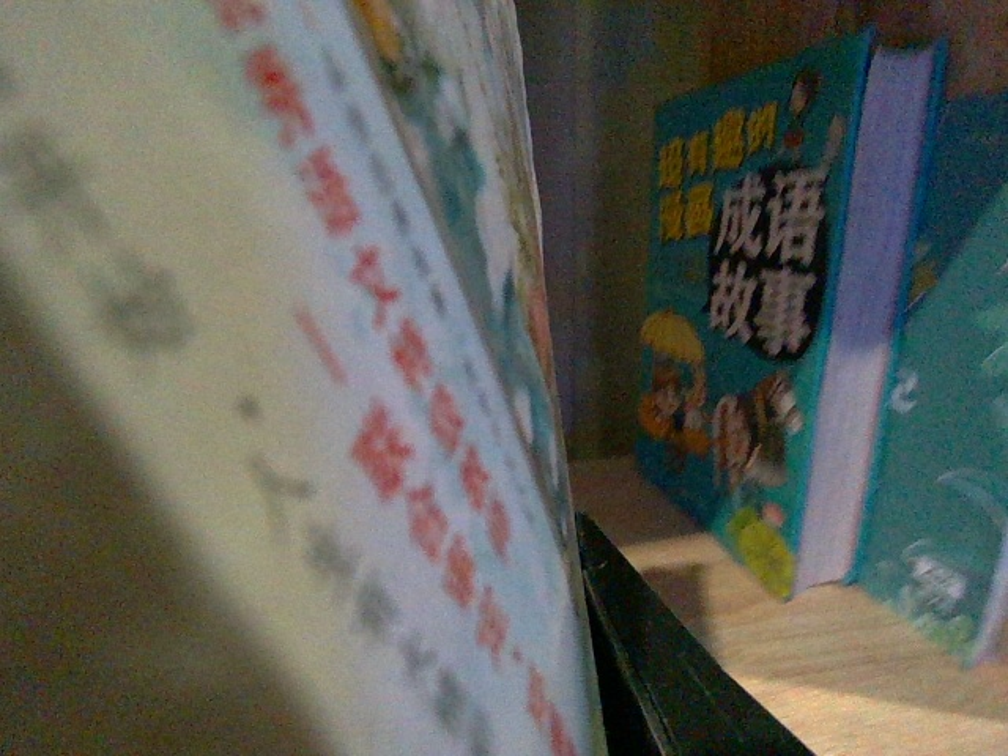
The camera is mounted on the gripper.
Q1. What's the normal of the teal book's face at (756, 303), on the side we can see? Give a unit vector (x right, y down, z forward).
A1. [-0.97, 0.02, -0.23]

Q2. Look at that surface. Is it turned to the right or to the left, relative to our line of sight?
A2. Left

